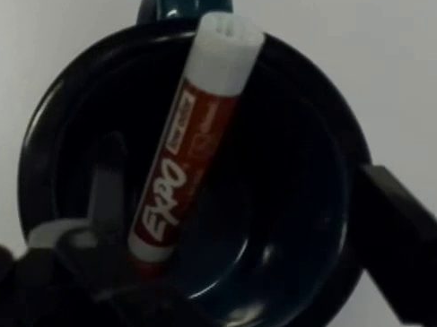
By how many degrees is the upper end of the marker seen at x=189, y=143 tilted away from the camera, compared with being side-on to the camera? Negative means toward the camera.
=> -37
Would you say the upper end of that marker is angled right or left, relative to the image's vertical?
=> Right
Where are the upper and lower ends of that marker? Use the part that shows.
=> x=241, y=16 and x=138, y=269
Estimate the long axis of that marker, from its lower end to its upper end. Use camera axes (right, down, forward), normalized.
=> (0.33, -0.74, -0.58)
